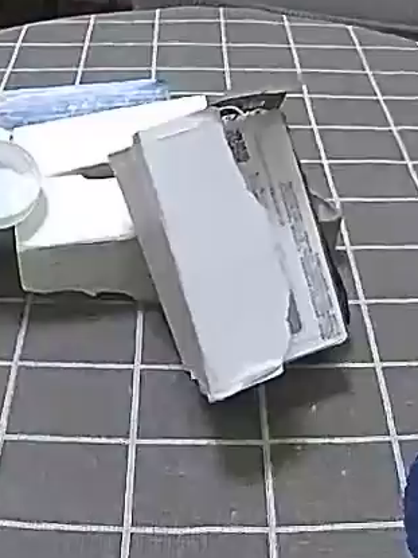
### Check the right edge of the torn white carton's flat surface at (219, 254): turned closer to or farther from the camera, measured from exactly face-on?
farther

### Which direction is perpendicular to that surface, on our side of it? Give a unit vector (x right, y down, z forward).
(0.29, -0.02, -0.96)

